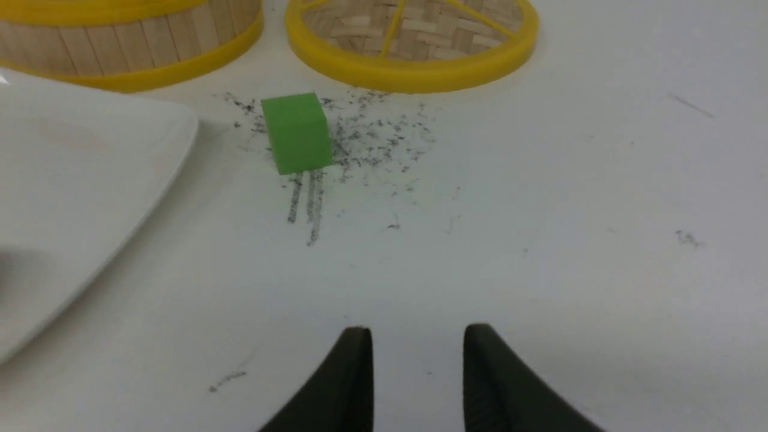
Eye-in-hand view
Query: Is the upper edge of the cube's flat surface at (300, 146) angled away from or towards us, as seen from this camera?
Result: towards
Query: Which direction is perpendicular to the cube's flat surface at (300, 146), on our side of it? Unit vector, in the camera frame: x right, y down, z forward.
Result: [0.23, 0.56, -0.80]
